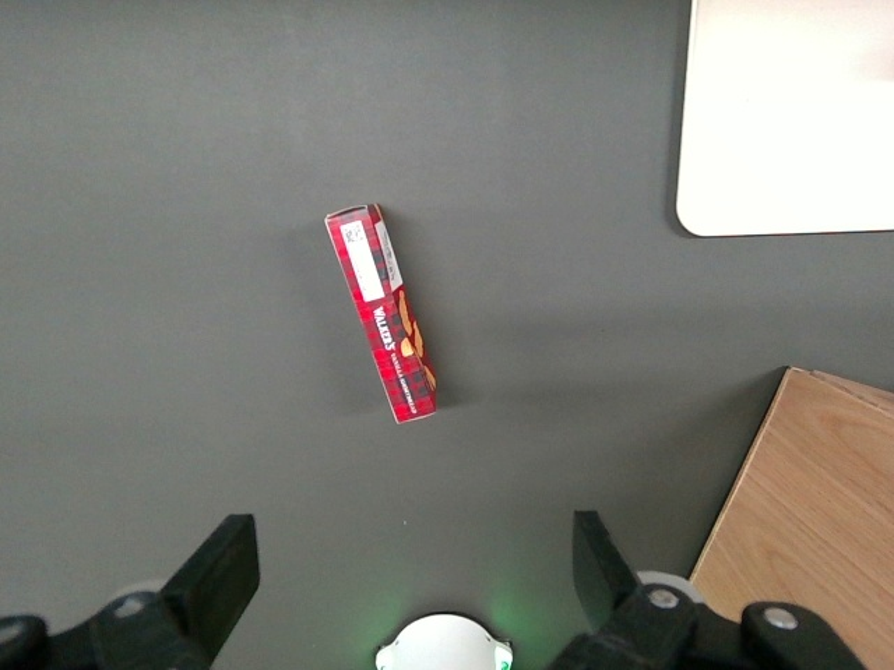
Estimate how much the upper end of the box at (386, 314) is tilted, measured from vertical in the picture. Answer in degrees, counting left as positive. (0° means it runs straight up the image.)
19
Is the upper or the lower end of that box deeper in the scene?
the lower end
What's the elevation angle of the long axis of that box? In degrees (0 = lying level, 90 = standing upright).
2 degrees
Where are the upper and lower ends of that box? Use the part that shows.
(350, 207) and (421, 418)
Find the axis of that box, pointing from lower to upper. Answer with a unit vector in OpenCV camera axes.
x=-0.28, y=-0.91, z=-0.30
